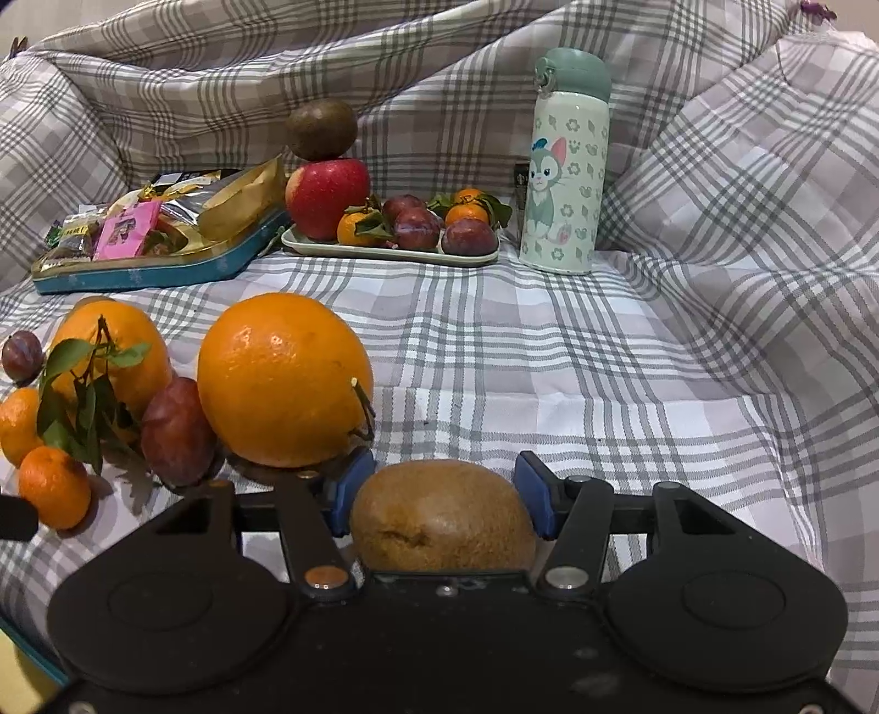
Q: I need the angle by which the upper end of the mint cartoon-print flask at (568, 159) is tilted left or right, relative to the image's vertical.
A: Right by 3°.
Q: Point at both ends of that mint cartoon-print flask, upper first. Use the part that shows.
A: (572, 48) and (559, 272)
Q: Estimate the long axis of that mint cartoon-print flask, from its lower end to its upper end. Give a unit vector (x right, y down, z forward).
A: [0.03, -0.91, -0.41]
